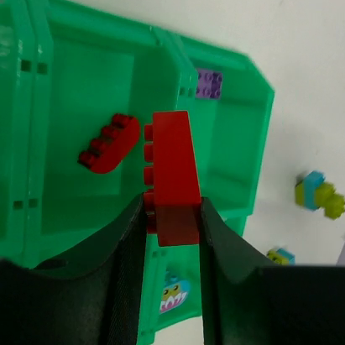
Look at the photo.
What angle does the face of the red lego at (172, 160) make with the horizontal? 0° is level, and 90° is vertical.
66 deg

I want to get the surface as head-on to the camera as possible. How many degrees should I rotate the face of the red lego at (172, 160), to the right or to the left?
Turn it right by 1 deg

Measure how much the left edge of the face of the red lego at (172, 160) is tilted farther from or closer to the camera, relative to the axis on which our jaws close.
Closer by 1 deg

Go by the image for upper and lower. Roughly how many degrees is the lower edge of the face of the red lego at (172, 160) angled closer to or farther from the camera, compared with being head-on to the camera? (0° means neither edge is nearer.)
Closer by 41 deg

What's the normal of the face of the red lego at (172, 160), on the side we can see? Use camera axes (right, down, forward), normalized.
[-0.02, -0.62, -0.78]

